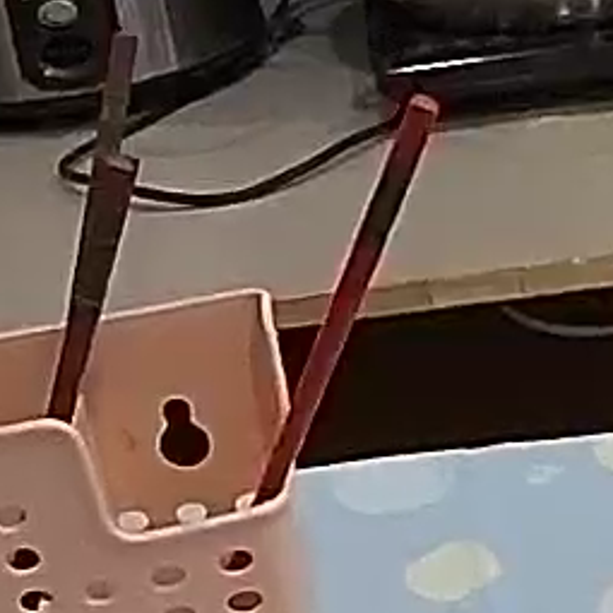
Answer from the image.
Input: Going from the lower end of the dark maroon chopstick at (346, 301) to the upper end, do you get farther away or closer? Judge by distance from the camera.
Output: Closer
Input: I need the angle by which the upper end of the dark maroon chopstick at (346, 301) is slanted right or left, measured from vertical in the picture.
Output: Right by 22 degrees
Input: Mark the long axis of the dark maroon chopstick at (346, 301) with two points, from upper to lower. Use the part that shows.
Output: (426, 94) and (262, 507)
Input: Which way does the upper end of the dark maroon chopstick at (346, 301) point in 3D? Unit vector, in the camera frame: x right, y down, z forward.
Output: [0.32, -0.83, -0.46]
